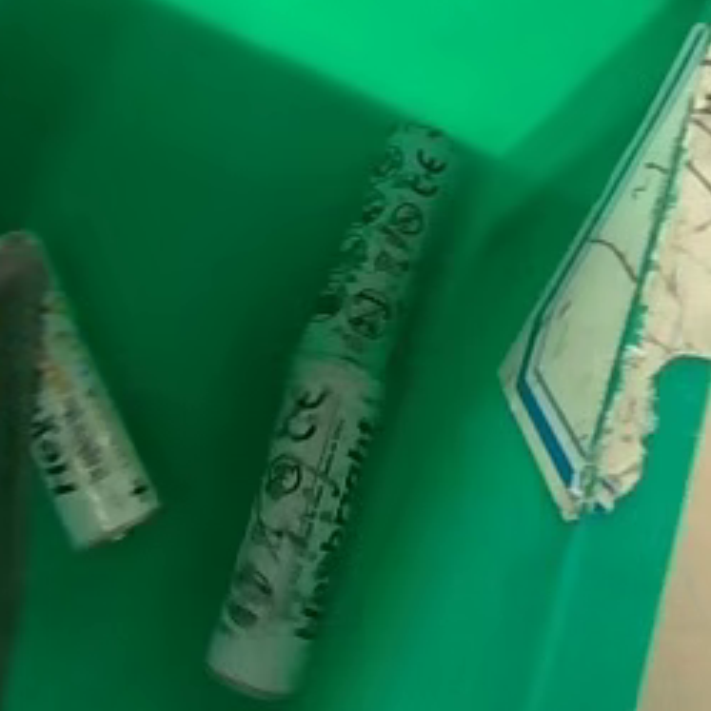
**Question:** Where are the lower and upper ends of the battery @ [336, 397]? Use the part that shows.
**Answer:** [244, 692] and [420, 125]

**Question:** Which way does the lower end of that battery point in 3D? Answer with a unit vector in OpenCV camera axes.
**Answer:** x=-0.28, y=0.89, z=-0.35

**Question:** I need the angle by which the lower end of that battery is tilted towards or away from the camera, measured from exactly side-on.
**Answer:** 19° towards

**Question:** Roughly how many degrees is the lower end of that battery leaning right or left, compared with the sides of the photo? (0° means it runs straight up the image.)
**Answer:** 17° left

